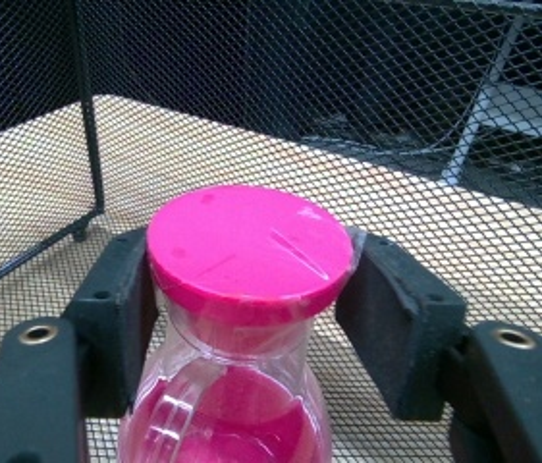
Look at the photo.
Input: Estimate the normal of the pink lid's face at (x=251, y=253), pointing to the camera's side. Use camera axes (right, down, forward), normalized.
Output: x=0.12, y=-0.83, z=-0.54
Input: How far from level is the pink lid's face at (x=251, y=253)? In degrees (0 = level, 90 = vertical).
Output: 4°.
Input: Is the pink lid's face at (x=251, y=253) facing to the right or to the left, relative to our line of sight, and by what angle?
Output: 9° right.
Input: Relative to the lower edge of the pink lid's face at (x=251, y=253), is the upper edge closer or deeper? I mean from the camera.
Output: Deeper.
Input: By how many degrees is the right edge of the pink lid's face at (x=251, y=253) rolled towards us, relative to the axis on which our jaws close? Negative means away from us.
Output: -2
